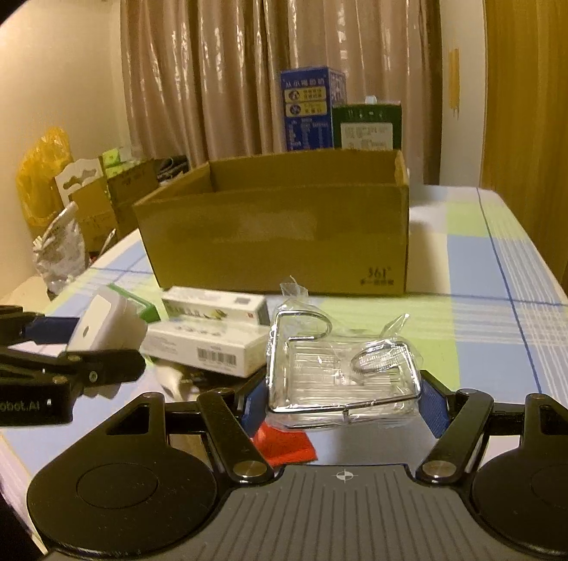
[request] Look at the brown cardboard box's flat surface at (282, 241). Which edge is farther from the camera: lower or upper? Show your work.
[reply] Normal (right, down, forward): (-0.26, 0.55, -0.80)
Result: the lower edge
